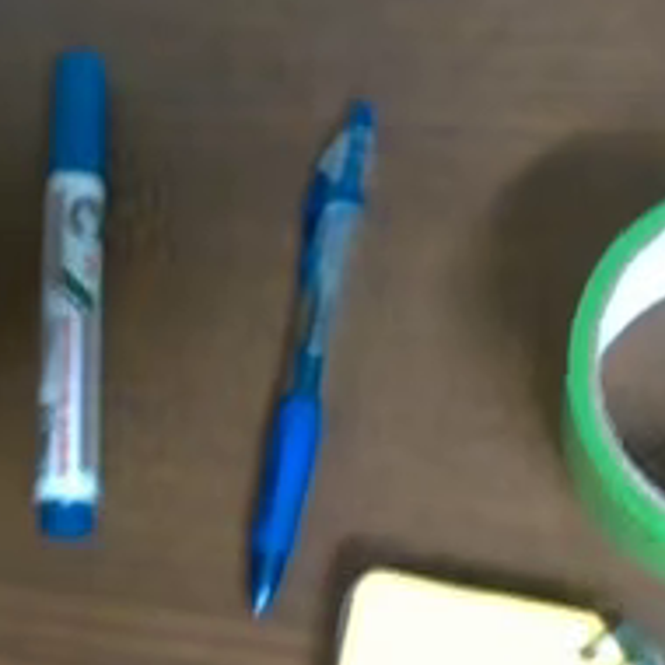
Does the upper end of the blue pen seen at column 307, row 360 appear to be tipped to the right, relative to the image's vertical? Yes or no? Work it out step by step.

Ends: upper column 355, row 101; lower column 260, row 614
Result: yes

